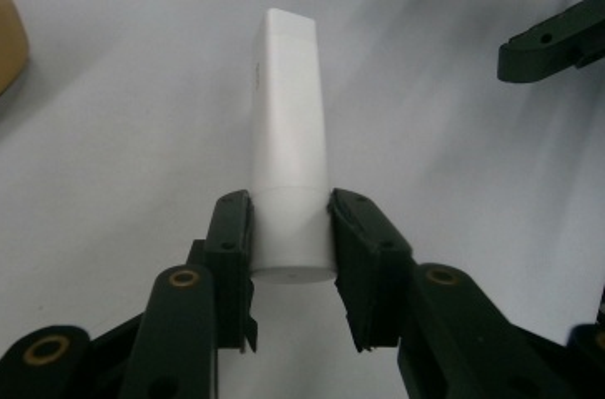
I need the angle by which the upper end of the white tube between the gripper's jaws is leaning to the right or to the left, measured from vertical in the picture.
3° left
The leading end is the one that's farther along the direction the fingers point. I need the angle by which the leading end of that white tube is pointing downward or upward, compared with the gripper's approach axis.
50° up
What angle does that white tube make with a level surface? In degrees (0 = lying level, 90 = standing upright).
1°
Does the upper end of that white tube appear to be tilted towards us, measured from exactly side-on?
no
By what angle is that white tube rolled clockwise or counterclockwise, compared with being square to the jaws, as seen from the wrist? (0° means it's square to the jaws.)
0°
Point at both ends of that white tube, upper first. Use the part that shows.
(283, 8) and (295, 282)
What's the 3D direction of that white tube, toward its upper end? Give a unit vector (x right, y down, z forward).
x=-0.05, y=-0.93, z=0.38
